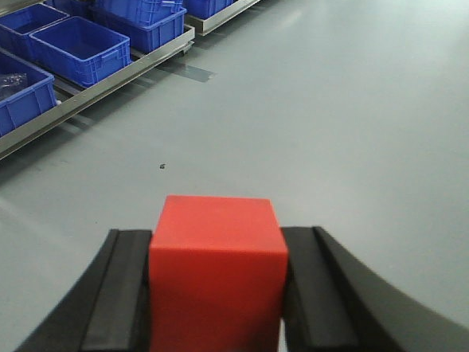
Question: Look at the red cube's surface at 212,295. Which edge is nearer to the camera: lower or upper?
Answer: Upper

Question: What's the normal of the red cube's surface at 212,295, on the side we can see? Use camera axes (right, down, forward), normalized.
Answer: [0.04, 0.45, -0.89]

